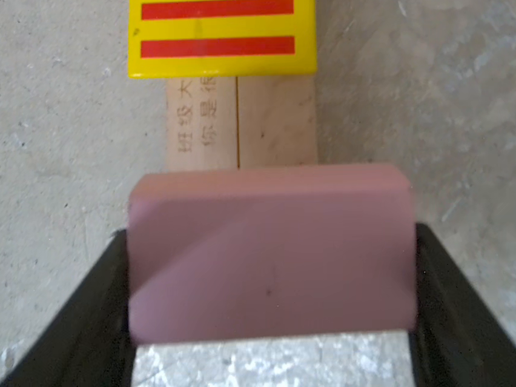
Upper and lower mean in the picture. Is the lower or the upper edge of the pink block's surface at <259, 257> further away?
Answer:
Lower
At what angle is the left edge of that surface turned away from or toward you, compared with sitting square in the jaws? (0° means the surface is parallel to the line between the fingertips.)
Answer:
1 degree away
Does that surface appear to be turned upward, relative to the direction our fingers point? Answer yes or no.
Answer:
Yes
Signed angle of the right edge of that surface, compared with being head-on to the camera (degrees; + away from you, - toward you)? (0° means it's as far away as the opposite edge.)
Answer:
-1
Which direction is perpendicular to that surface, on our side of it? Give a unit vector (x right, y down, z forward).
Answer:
(-0.02, 0.27, -0.96)
